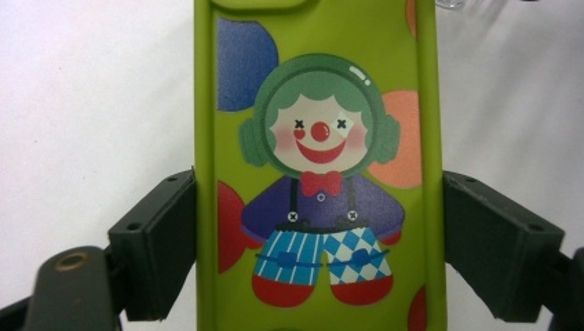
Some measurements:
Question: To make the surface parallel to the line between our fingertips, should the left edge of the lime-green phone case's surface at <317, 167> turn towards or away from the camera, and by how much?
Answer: 0°

